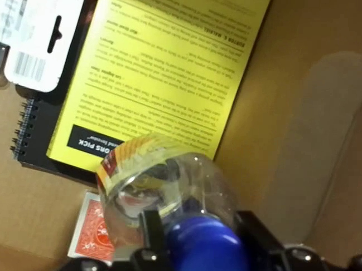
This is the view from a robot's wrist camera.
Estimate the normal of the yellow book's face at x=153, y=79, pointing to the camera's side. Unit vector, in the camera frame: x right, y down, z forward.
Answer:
[0.27, 0.00, -0.96]
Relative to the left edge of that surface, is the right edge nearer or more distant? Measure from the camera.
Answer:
More distant
